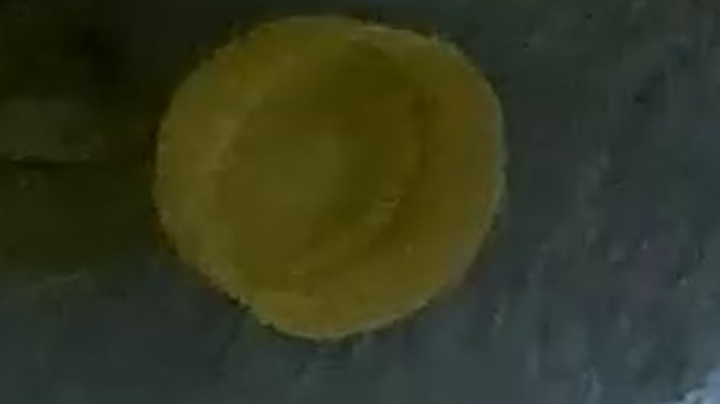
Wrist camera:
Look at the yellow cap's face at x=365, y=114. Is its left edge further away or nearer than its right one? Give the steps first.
Normal (right, down, forward): [0.36, 0.26, -0.90]
Result: Nearer
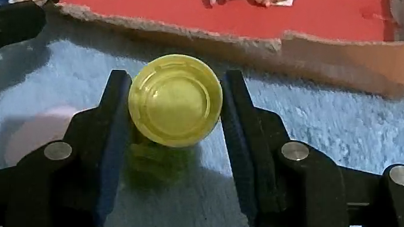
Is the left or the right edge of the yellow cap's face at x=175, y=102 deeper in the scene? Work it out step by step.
Normal (right, down, forward): [-0.09, -0.15, -0.98]
Result: The left edge
